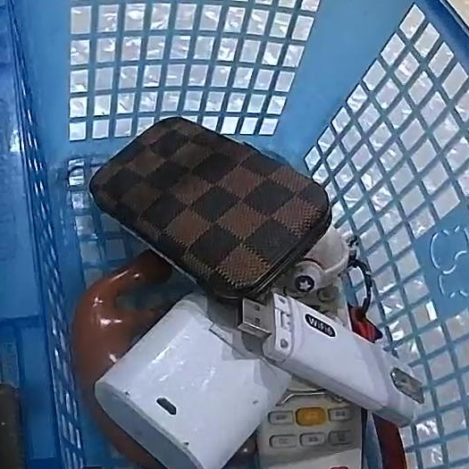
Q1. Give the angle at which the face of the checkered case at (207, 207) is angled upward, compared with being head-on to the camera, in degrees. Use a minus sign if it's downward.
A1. 40

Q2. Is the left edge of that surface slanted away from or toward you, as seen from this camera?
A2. away from me

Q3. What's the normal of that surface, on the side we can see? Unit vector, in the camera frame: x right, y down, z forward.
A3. (-0.21, -0.59, -0.78)

